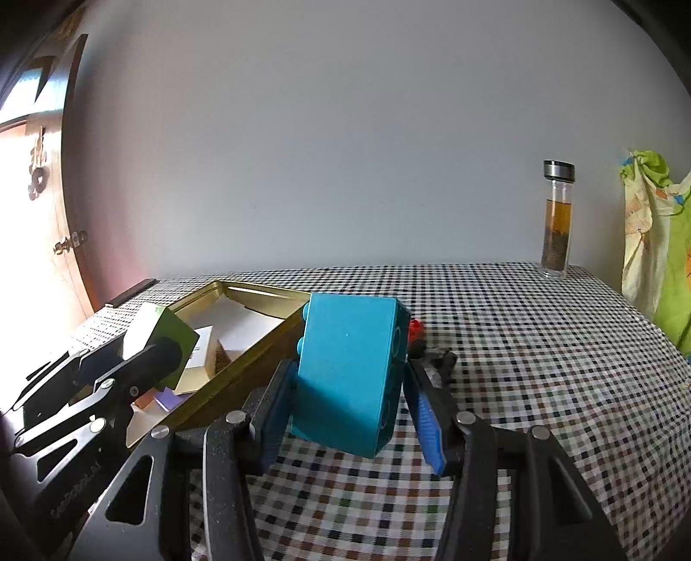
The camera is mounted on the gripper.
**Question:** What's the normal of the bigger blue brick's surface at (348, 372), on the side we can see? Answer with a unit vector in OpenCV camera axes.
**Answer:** x=-0.37, y=-0.25, z=-0.90

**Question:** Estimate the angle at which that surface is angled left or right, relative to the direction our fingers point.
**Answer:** left by 23°

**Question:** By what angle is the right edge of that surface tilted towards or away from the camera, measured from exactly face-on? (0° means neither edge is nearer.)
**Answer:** towards the camera by 21°

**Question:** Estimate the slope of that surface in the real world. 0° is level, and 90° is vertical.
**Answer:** 53°

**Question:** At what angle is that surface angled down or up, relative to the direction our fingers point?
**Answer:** up by 27°

